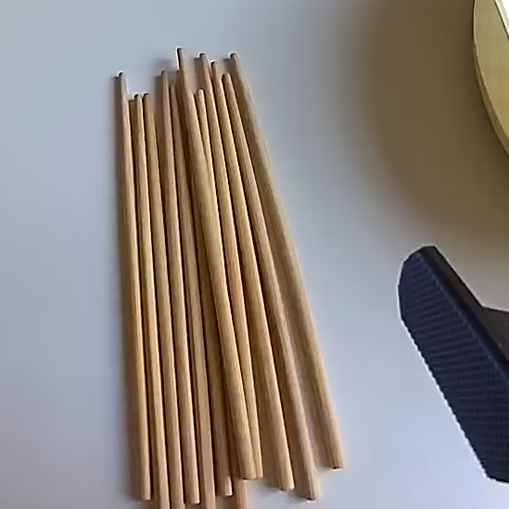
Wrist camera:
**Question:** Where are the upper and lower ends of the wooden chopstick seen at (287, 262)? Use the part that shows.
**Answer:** (231, 54) and (336, 468)

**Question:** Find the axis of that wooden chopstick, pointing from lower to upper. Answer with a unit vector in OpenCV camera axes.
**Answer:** (-0.23, -0.95, 0.23)

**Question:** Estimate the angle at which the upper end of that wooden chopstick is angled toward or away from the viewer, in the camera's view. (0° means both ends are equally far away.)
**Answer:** away from the viewer by 14 degrees

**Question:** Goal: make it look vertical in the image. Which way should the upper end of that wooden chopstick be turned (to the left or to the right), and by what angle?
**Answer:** turn it to the right by 14 degrees

